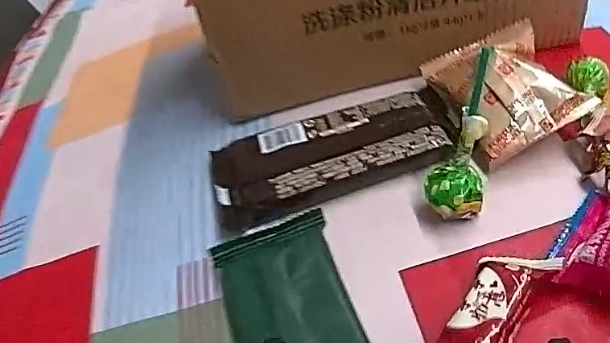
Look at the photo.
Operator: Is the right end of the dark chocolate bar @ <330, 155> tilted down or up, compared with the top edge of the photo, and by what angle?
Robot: up by 18°
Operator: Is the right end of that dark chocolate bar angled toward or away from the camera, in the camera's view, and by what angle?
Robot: away by 4°
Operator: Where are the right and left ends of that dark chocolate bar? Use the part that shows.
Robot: <449, 118> and <211, 195>
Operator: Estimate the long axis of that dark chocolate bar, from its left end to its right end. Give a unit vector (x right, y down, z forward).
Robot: (0.95, -0.31, 0.01)
